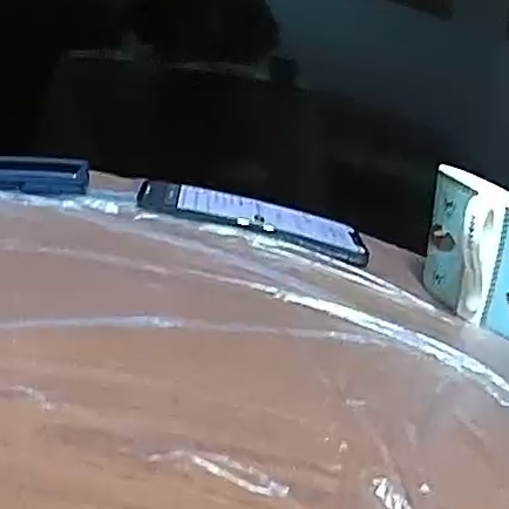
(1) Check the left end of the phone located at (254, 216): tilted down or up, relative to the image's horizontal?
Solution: Up
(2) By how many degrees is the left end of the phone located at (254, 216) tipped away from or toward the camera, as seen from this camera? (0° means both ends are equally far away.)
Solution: 2° away from the camera
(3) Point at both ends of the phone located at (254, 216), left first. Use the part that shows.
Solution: (136, 191) and (369, 252)
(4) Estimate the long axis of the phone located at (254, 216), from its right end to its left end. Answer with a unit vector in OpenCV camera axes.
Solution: [-0.98, -0.19, 0.02]
